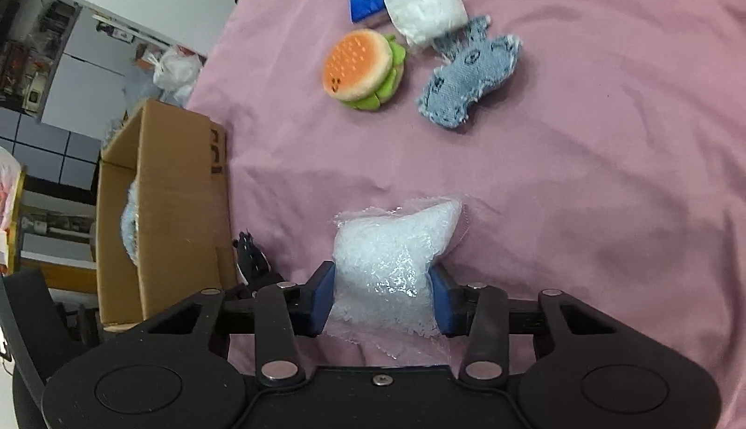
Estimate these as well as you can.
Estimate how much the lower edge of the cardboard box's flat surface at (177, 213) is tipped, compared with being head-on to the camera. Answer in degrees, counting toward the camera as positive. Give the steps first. Normal (right, down, forward): [0.80, -0.30, -0.52]
Result: 18
